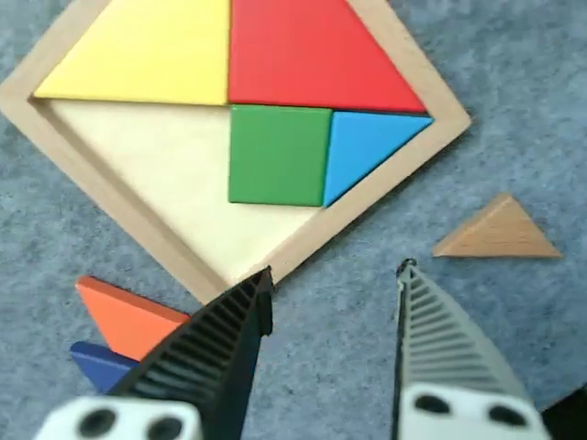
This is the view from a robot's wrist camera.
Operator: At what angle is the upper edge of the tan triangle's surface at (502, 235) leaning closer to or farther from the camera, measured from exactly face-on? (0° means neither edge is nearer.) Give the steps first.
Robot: Normal (right, down, forward): x=-0.09, y=0.32, z=-0.94
Result: 22° closer
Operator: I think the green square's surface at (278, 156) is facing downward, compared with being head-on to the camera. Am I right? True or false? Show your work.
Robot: Normal (right, down, forward): x=-0.06, y=0.30, z=-0.95
Result: true
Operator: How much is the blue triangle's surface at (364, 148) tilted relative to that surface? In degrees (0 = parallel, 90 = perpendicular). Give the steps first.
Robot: Normal (right, down, forward): x=-0.05, y=0.28, z=-0.96
Other normal: x=-0.06, y=0.30, z=-0.95
Result: 1°
